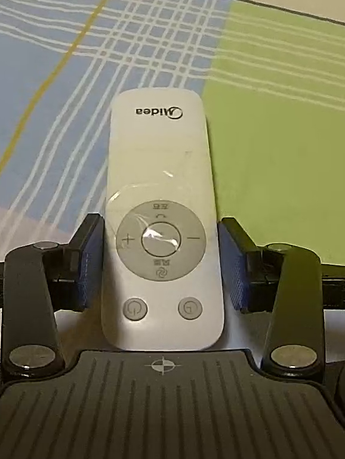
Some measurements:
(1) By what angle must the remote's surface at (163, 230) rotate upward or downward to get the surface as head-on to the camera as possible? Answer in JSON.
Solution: {"turn": "down", "degrees": 26}
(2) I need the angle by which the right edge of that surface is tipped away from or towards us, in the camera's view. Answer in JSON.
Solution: {"direction": "none", "degrees": 0}
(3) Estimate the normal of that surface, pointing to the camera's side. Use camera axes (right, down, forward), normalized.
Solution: x=0.02, y=-0.44, z=-0.90
